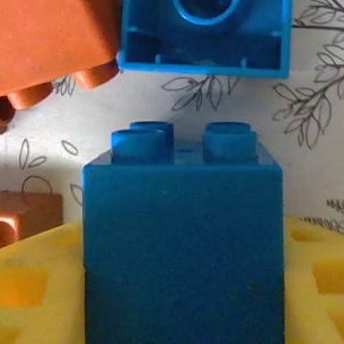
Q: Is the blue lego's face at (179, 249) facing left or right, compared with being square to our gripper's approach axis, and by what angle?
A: left by 7°
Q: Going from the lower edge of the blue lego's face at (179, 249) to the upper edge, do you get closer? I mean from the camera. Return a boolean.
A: true
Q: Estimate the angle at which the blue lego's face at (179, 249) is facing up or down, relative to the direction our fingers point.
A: up by 24°
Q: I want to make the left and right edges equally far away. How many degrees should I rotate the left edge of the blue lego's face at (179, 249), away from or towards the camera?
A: turn it towards the camera by 6°
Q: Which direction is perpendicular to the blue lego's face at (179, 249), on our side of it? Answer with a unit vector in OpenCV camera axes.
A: [-0.12, 0.23, -0.97]
